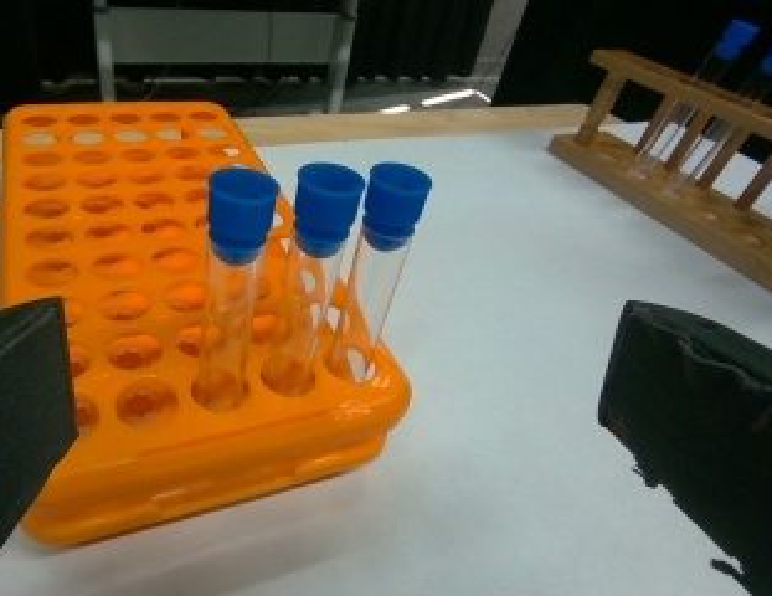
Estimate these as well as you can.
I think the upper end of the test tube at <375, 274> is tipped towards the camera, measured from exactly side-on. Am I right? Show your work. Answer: Ends: upper <406, 166>; lower <344, 379>
Axis, lower to upper (right, down, forward): [0.24, -0.76, -0.61]
Result: Yes.
